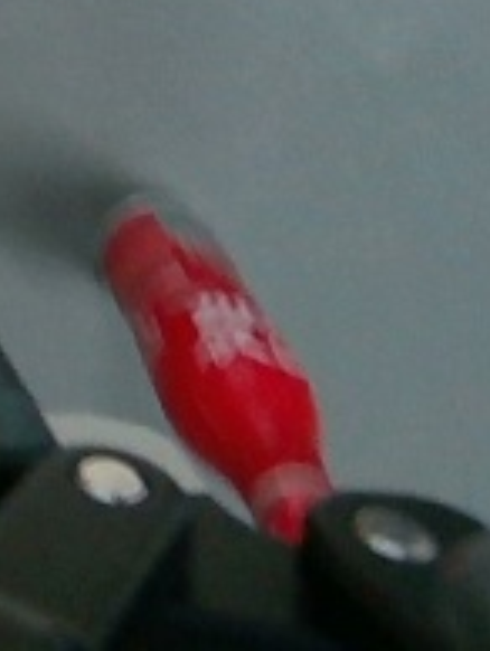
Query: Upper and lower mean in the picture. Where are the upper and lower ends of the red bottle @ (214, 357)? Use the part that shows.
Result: (123, 203) and (317, 532)
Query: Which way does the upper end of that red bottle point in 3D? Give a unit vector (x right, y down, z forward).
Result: (-0.35, -0.62, 0.70)
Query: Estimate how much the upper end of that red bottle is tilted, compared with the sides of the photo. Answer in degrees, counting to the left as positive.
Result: 31
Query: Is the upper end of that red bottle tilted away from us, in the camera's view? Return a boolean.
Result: true
